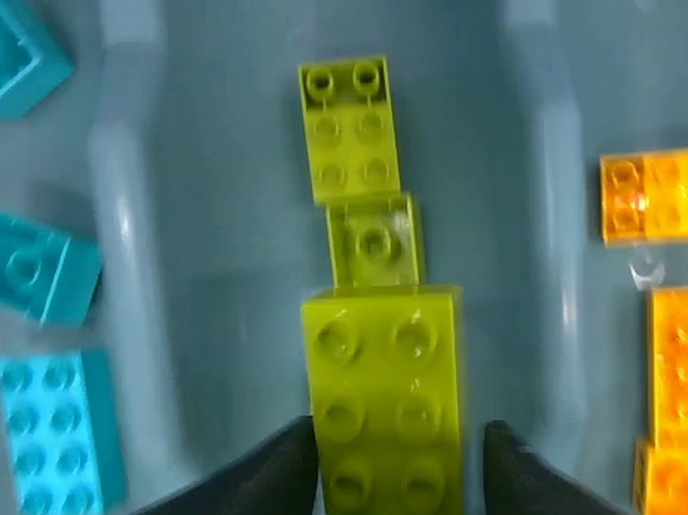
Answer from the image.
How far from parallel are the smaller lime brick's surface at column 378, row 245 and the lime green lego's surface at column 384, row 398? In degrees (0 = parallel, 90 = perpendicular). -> 11°
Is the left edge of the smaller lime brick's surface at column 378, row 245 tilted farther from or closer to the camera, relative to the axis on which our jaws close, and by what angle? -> farther by 3°
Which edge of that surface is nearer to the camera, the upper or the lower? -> lower
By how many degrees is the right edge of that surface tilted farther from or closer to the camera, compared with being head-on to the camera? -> closer by 7°
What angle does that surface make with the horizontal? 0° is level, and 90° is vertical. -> 5°
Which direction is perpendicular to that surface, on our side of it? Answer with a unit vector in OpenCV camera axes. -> [-0.18, -0.13, -0.98]
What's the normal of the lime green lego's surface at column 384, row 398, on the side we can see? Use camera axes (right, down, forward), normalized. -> [-0.26, 0.05, -0.96]
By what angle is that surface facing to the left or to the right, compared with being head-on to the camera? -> left by 12°
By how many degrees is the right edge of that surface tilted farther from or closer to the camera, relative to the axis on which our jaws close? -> closer by 8°
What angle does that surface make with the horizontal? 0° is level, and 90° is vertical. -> 13°
